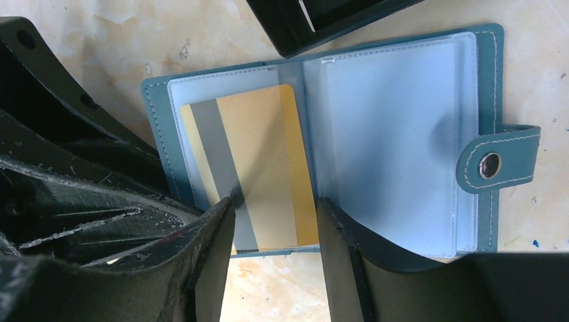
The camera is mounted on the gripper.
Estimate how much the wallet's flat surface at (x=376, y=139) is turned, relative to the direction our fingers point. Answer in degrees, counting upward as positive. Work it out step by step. Normal (right, down, forward): x=-0.15, y=0.25, z=-0.96
Fingers: x=0.00, y=-0.76, z=0.65
Result: 35
